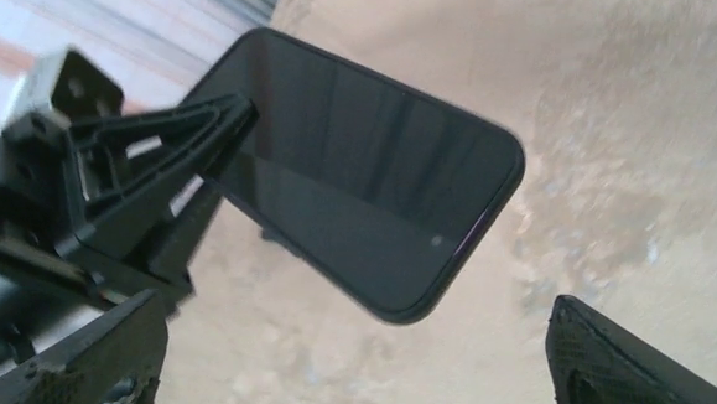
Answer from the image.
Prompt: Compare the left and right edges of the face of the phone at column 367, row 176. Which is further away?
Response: left

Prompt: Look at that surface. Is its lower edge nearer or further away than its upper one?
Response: nearer

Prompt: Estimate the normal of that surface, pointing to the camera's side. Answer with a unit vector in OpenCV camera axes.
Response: [-0.37, -0.39, -0.84]

